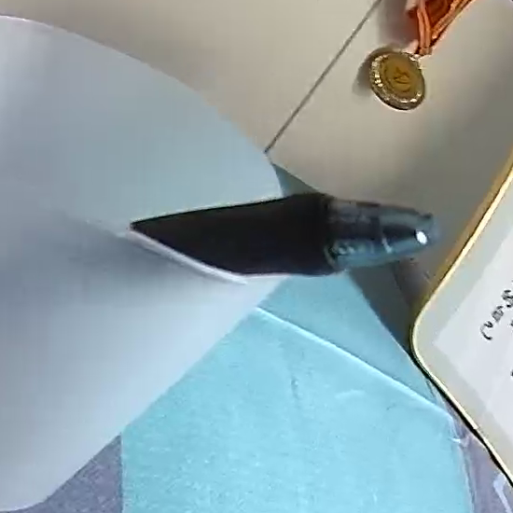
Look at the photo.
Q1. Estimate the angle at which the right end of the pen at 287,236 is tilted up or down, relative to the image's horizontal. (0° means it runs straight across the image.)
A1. 0°

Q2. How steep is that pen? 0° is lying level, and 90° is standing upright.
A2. 48°

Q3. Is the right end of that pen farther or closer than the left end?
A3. Closer

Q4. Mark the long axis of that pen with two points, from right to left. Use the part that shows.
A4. 439,242 and 133,244

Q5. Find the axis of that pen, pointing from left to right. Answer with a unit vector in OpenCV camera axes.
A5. [0.98, -0.07, -0.20]

